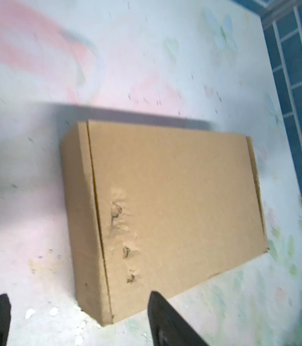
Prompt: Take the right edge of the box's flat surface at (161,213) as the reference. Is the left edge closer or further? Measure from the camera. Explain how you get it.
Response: Normal (right, down, forward): (0.72, -0.19, -0.67)
Result: Closer

